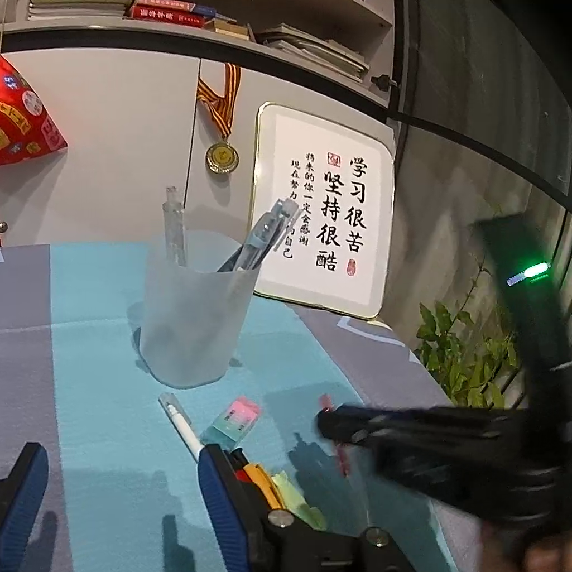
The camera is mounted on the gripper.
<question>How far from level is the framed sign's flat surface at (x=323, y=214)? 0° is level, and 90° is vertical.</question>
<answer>65°.</answer>
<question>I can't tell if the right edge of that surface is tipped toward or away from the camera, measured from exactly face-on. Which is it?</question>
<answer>Away.</answer>
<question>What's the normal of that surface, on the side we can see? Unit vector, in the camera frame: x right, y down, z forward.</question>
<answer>[0.33, 0.06, -0.94]</answer>
